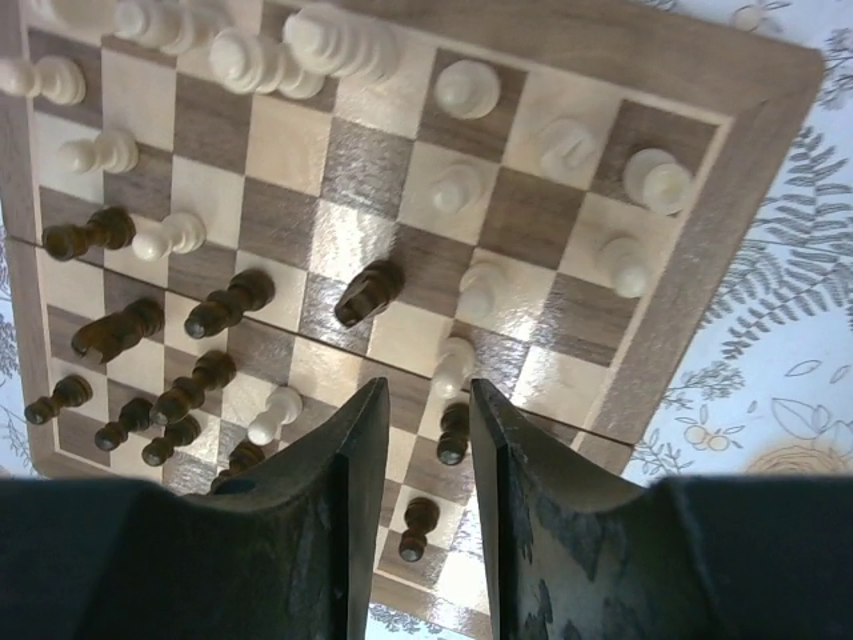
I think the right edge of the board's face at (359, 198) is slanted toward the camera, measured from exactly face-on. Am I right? yes
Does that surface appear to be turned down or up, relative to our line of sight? down
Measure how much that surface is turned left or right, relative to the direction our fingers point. left by 13 deg
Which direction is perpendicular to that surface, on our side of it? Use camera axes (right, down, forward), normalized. x=-0.21, y=0.37, z=-0.90
